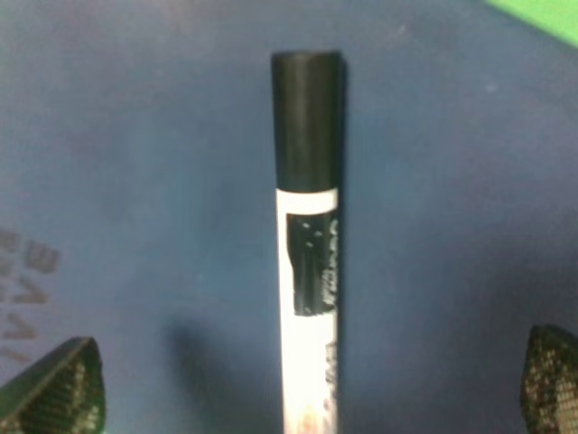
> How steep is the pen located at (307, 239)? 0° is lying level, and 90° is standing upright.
2 deg
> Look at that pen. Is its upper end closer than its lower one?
yes
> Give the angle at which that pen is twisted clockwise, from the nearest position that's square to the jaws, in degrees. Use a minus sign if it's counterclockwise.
0
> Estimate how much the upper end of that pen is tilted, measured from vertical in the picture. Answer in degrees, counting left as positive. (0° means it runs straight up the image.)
0
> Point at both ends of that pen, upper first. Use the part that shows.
(308, 51) and (308, 433)
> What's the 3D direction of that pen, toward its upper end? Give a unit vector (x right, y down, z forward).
[-0.01, -0.94, -0.34]
